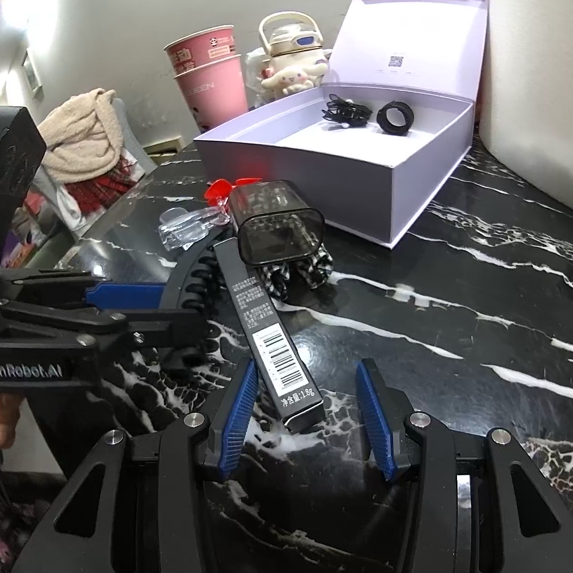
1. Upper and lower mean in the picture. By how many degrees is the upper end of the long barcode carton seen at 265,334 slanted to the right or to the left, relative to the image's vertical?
To the left by 26 degrees.
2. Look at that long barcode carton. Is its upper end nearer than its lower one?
No.
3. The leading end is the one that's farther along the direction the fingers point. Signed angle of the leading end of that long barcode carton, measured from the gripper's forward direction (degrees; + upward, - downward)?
32
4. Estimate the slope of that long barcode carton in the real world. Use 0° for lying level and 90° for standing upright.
0 degrees.
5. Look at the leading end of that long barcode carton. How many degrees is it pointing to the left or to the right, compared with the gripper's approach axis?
To the left by 30 degrees.
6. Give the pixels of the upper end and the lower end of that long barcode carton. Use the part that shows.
223,241 and 312,425
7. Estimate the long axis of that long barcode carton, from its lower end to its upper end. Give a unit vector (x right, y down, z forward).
(-0.39, -0.64, 0.66)
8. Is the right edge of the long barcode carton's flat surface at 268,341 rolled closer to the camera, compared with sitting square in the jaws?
Yes.
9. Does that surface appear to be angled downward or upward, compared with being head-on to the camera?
Upward.
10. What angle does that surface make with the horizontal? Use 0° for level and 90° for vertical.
1 degree.
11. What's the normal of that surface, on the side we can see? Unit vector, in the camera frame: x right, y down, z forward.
(-0.21, -0.64, -0.74)
